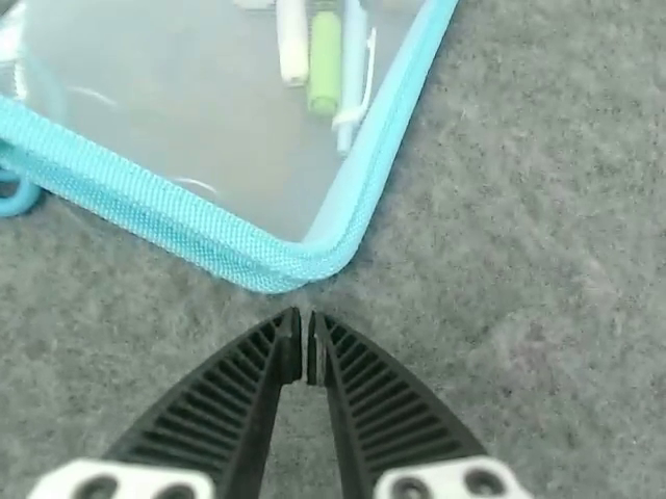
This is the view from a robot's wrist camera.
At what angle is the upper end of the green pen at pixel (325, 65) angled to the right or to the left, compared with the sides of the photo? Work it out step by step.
Ends: upper (326, 10); lower (323, 115)
Result: 1° right.
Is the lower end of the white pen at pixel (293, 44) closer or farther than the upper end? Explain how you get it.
Ends: lower (294, 86); upper (293, 0)
Axis, upper to lower (right, down, forward): [0.03, 0.96, -0.29]
Result: Closer.
